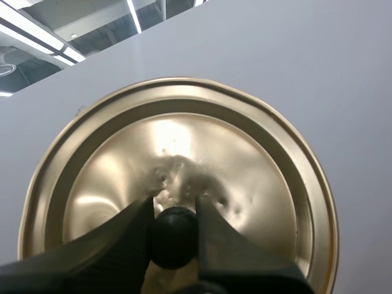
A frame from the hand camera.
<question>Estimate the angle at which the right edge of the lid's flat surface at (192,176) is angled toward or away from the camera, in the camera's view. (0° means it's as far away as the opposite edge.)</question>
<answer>toward by 3°</answer>
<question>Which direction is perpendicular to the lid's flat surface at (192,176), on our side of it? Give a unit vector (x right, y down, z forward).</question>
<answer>(-0.04, -0.10, -0.99)</answer>
